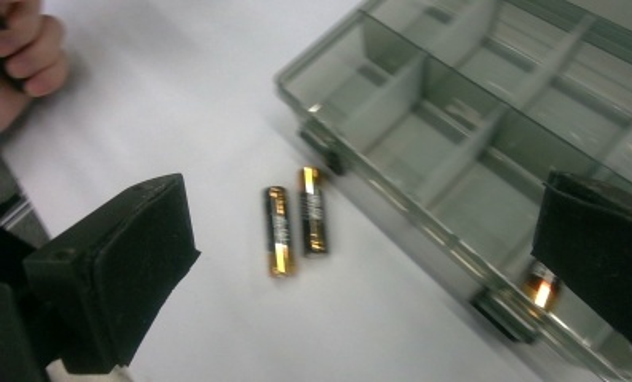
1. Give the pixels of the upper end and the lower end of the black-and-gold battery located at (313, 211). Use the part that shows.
(309, 167) and (316, 255)
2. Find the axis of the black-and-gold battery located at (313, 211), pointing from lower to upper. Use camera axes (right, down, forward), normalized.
x=-0.07, y=-0.93, z=0.36
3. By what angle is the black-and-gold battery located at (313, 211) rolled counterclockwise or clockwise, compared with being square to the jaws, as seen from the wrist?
7° CCW
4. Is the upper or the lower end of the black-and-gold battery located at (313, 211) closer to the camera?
lower
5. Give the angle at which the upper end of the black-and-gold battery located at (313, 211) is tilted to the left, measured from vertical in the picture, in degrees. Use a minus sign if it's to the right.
4
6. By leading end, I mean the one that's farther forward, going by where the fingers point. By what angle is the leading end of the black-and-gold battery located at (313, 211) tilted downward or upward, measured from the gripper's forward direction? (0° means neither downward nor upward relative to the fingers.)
51° up
